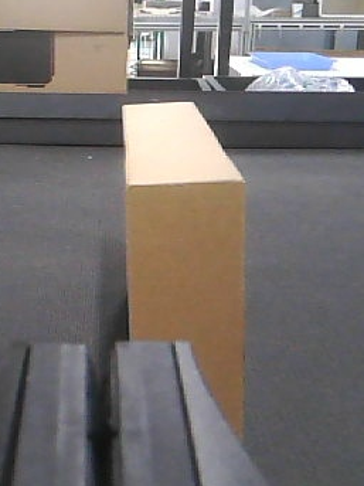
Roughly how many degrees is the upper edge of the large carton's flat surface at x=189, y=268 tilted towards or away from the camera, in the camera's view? towards by 22 degrees
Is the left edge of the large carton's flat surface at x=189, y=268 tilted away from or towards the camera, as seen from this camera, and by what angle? towards by 5 degrees
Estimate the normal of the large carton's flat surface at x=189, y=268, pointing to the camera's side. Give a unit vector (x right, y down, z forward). x=0.08, y=0.34, z=-0.94
